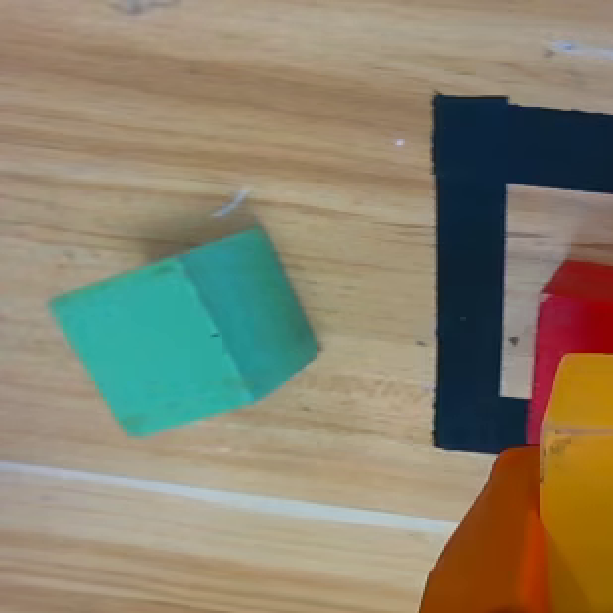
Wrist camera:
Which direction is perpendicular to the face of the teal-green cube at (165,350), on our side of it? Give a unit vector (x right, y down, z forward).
[-0.43, 0.27, -0.86]
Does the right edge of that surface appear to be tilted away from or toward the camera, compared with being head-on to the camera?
Toward the camera.
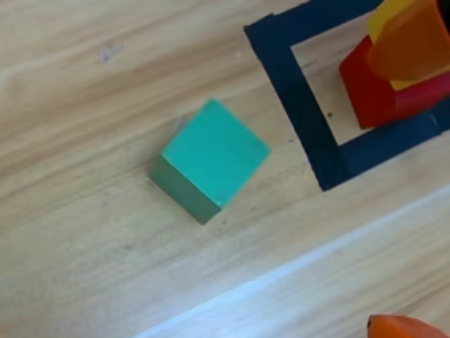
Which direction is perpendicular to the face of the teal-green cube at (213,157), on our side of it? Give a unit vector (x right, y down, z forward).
[0.24, -0.27, -0.93]
